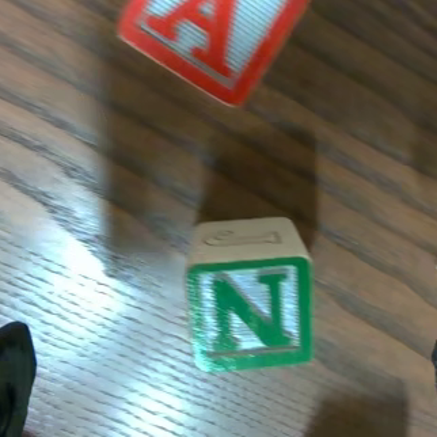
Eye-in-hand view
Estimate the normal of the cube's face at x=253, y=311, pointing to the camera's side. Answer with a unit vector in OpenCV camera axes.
(-0.01, 0.30, -0.95)
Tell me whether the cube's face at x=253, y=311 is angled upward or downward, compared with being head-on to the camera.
Down.
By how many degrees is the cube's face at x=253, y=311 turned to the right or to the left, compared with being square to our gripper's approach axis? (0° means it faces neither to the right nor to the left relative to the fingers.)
1 degree right.
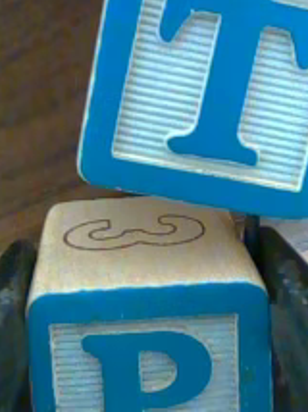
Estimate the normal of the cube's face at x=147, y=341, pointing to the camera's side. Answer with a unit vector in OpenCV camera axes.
(0.06, 0.31, -0.95)
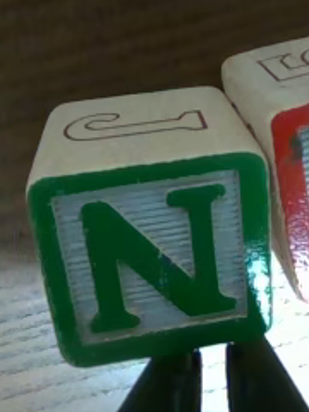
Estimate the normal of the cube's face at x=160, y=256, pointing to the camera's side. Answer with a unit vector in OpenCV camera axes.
(0.04, 0.37, -0.93)
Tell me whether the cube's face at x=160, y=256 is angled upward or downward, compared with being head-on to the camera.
Down.
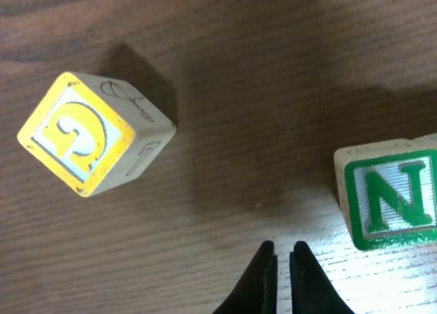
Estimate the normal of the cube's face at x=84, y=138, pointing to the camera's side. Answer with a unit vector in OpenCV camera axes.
(-0.29, 0.14, -0.95)
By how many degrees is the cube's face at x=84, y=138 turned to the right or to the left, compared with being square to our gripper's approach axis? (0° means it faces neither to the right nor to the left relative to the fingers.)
5 degrees left.
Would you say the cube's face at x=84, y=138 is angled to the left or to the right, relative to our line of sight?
Left.
